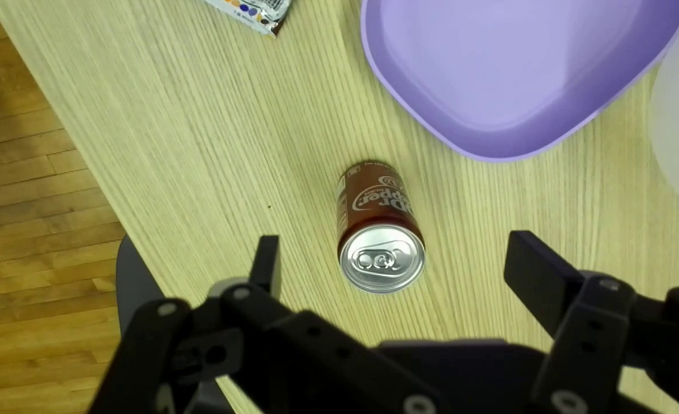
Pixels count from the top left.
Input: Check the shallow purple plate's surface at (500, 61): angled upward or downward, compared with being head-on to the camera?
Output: downward
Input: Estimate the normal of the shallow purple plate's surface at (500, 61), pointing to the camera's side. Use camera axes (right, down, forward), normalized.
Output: [0.01, 0.47, -0.88]
